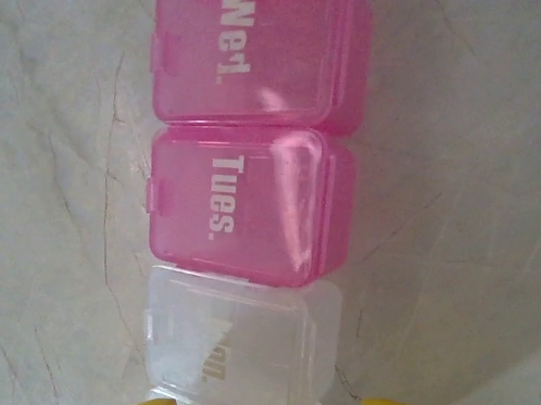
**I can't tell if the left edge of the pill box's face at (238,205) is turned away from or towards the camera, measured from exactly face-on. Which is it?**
away

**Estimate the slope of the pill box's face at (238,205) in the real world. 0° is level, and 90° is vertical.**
8 degrees

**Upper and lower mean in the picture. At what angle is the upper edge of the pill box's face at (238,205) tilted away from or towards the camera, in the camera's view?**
1 degree towards

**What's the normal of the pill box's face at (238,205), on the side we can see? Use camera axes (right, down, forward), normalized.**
x=-0.40, y=0.01, z=-0.92

